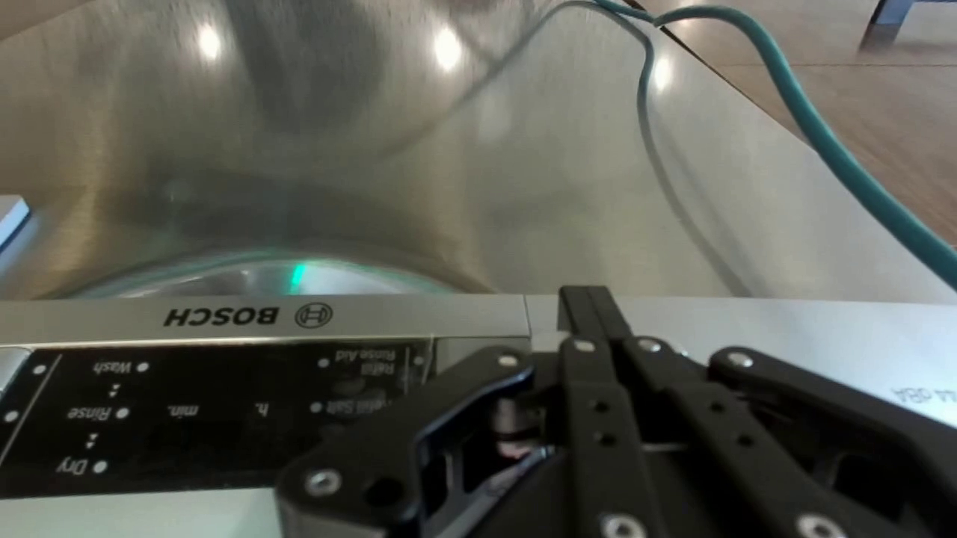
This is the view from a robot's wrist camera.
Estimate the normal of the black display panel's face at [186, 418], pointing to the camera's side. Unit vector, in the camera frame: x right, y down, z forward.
[0.05, -0.70, -0.72]
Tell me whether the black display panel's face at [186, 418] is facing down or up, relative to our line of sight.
Up
